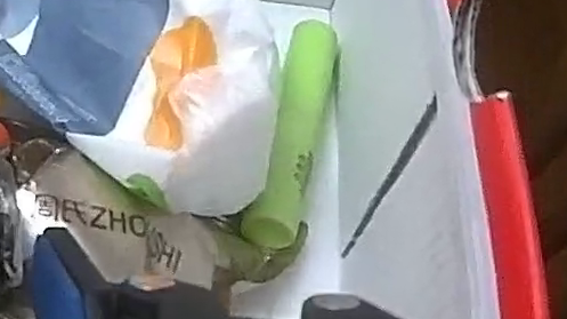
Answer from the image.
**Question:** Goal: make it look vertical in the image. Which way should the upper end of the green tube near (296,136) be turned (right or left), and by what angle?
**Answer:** Turn it left by 13 deg

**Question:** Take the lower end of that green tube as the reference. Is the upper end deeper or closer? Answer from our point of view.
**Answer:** Deeper

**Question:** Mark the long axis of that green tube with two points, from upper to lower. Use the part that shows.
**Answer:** (319,21) and (267,250)

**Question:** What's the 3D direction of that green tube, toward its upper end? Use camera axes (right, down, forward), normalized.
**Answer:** x=0.18, y=-0.76, z=0.63

